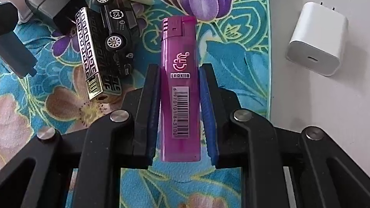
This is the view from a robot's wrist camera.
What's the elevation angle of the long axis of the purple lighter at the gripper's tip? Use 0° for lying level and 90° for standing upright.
9 degrees

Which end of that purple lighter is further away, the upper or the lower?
The upper end

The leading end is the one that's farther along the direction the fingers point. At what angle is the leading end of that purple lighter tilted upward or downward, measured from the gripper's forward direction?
45 degrees upward

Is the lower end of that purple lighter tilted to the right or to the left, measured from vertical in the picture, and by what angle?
2 degrees to the right

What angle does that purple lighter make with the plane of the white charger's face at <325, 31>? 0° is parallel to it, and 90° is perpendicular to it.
10 degrees

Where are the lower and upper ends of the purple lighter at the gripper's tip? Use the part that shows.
<182, 161> and <178, 16>

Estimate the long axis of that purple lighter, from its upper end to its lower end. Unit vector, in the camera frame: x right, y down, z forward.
[0.04, 0.99, -0.14]

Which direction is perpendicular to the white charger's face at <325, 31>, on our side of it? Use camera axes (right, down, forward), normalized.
[-0.09, -0.30, -0.95]

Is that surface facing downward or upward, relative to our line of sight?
Upward

